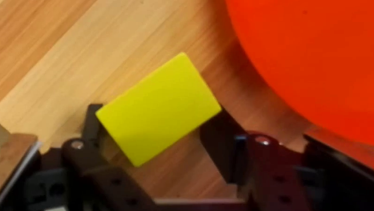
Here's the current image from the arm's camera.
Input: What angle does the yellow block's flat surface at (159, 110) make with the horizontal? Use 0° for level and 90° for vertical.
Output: 4°.
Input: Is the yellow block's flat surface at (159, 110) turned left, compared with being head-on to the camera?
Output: No.
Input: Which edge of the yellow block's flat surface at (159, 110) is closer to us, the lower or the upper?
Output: The upper edge.
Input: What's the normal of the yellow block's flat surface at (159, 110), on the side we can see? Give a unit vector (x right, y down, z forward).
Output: [0.31, 0.18, -0.93]
